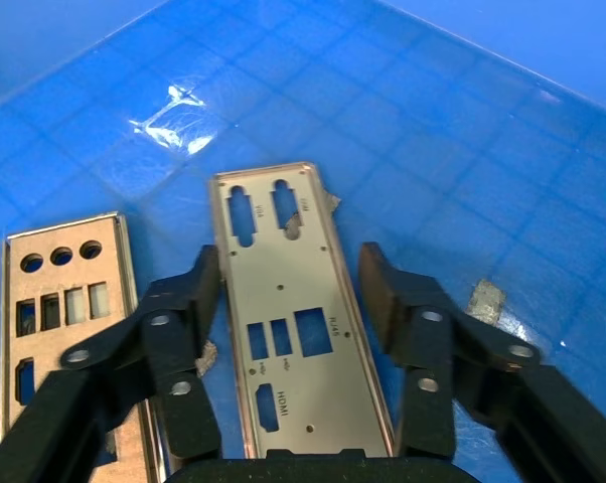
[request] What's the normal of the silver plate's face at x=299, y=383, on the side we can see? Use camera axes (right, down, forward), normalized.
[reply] (0.08, -0.47, -0.88)
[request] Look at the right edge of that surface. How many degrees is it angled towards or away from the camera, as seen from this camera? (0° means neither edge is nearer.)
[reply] away from the camera by 5°
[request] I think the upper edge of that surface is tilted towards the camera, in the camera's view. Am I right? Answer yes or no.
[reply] no
